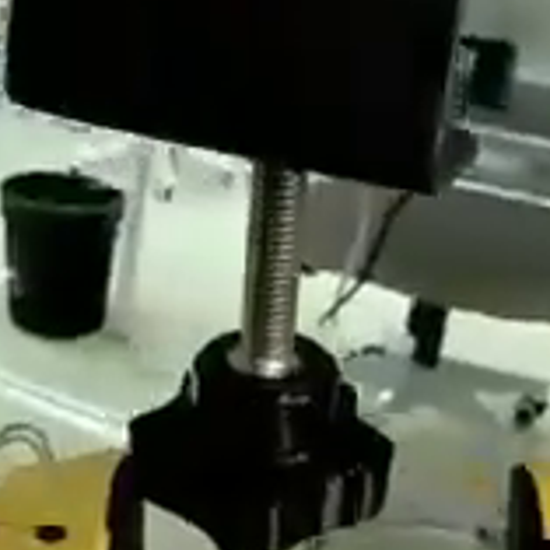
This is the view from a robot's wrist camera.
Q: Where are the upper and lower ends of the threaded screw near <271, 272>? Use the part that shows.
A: <279, 166> and <264, 379>
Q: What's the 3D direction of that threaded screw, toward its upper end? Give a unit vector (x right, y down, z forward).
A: x=0.07, y=-0.95, z=-0.32
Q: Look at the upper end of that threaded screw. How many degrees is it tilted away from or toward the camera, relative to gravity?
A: Away by 4°
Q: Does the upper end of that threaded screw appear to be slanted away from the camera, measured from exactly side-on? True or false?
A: False
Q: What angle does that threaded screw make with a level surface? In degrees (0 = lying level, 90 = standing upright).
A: 84°
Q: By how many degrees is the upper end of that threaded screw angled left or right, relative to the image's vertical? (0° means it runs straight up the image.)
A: Right by 4°
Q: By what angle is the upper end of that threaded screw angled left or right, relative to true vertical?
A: Left by 5°
